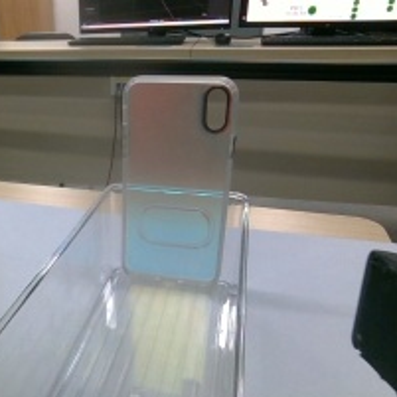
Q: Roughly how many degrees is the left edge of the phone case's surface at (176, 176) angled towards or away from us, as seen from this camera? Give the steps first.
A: Normal (right, down, forward): x=-0.06, y=0.34, z=-0.94
Result: 6° away.
